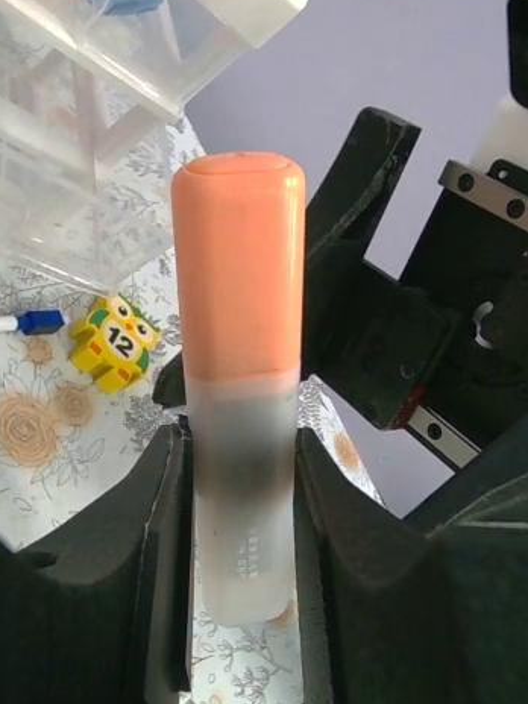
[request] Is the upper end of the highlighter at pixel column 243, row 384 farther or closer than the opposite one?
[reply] Closer
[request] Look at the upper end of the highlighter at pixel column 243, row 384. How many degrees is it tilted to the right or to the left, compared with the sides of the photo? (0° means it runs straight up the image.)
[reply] 0 degrees
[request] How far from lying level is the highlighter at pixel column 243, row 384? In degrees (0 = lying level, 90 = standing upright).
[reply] 38 degrees
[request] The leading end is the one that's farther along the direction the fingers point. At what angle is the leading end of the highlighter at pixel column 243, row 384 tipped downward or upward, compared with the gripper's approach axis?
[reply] Up by 67 degrees
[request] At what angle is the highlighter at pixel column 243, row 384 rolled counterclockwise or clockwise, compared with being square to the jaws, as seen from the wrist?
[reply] 0 degrees
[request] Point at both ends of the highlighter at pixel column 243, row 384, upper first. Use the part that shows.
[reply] column 243, row 152 and column 243, row 624
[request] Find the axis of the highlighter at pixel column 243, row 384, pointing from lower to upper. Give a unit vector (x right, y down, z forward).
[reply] x=0.01, y=-0.89, z=-0.46
